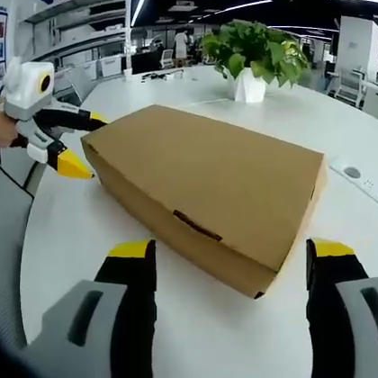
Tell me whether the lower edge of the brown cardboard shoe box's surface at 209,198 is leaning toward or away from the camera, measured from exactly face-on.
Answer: toward the camera
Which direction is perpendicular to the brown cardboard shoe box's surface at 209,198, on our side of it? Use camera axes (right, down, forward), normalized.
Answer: (-0.11, -0.72, -0.68)
